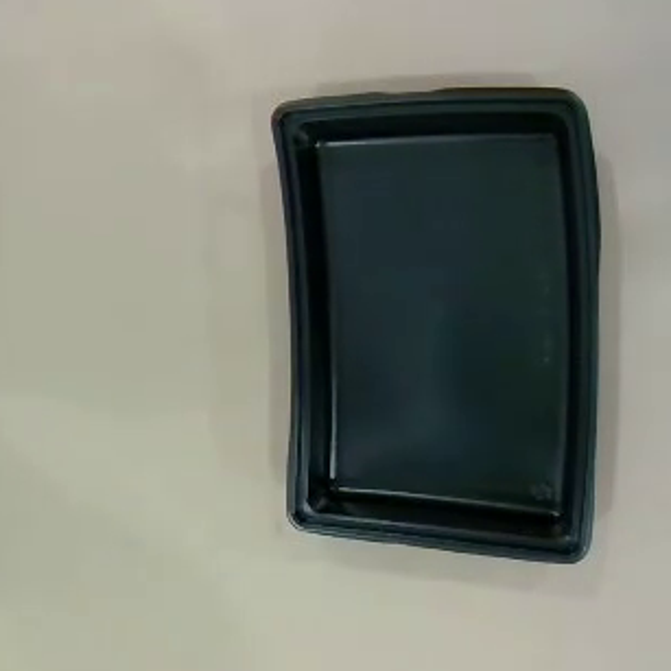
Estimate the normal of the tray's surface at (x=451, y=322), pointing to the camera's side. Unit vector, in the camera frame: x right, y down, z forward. (-0.23, 0.04, -0.97)
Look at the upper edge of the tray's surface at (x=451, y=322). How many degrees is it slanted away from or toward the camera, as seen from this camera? toward the camera by 1 deg
